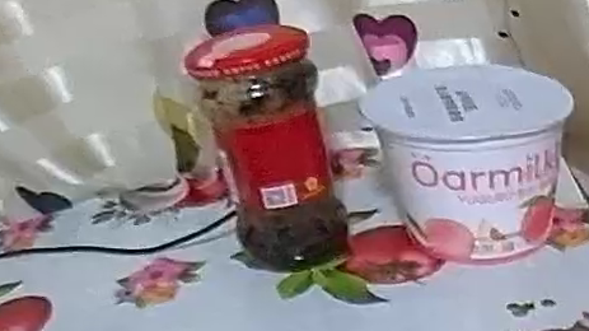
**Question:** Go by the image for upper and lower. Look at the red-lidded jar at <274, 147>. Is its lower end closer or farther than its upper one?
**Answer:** Farther

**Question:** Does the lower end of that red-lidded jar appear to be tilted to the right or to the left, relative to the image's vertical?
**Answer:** Right

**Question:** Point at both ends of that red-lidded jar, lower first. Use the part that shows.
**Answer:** <303, 267> and <242, 28>

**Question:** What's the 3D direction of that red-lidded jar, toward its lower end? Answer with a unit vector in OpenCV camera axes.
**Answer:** (0.19, 0.89, 0.41)

